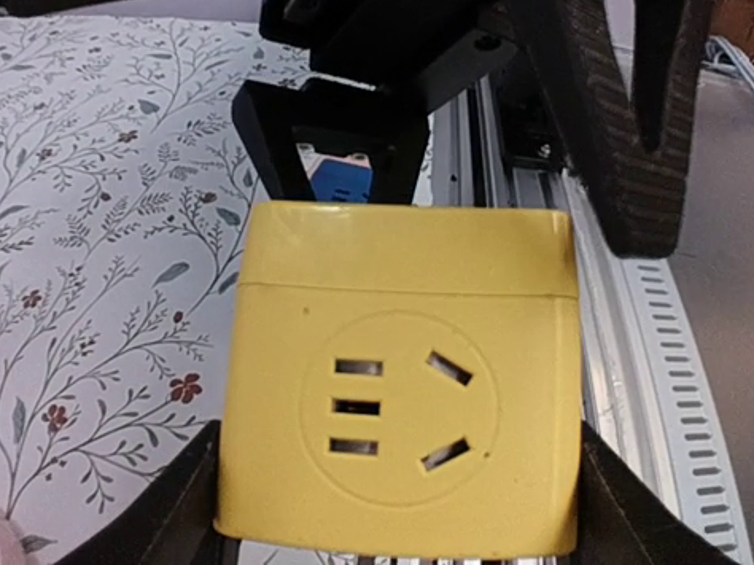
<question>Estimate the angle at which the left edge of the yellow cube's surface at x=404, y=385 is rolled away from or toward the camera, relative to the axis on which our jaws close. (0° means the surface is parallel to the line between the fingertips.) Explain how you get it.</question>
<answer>Normal (right, down, forward): [-0.08, -0.22, -0.97]
Line between the fingertips: [1.00, 0.01, -0.04]
Result: Away by 3°</answer>
